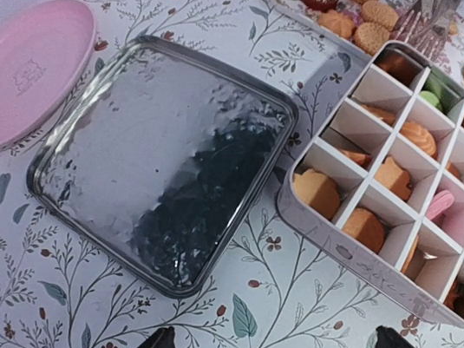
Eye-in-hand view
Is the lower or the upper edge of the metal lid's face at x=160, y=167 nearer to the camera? Lower.
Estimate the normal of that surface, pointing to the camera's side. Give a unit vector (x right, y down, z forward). x=-0.02, y=-0.34, z=-0.94
